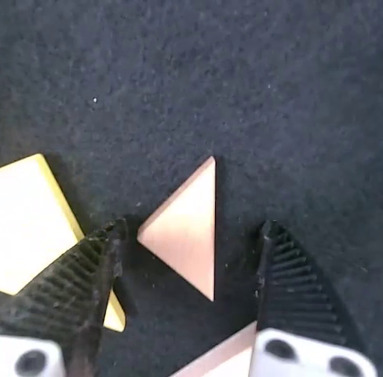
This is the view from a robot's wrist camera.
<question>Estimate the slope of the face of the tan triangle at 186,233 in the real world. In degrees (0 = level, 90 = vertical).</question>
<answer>2 deg</answer>
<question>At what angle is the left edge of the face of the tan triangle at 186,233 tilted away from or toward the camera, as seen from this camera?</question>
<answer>toward the camera by 6 deg</answer>
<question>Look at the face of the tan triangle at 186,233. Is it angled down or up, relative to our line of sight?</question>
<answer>down</answer>
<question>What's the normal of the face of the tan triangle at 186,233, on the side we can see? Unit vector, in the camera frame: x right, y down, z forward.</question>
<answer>(0.10, 0.40, -0.91)</answer>
